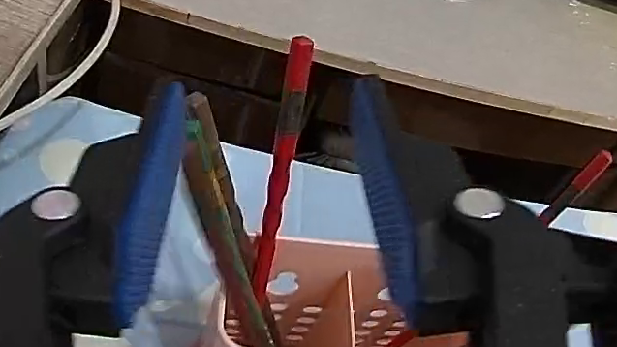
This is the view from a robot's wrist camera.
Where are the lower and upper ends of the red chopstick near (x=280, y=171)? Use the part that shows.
(x=254, y=304) and (x=304, y=36)
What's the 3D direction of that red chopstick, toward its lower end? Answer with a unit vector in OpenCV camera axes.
(-0.17, 0.85, 0.50)
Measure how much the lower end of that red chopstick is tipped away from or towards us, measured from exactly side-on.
Away by 32 degrees
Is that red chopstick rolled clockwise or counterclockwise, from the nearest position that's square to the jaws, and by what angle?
CW by 8 degrees
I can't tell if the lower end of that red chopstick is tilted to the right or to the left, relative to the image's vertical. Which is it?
Left
